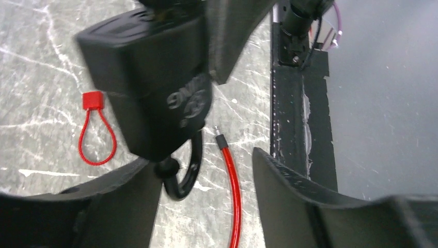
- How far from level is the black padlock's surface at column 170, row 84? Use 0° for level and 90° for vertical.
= 72°
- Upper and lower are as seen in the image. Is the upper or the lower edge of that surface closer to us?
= the upper edge
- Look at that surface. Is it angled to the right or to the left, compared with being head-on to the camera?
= to the right
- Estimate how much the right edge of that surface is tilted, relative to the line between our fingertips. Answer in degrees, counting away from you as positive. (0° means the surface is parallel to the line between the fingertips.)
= 58
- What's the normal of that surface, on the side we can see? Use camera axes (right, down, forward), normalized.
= [0.84, 0.36, -0.40]
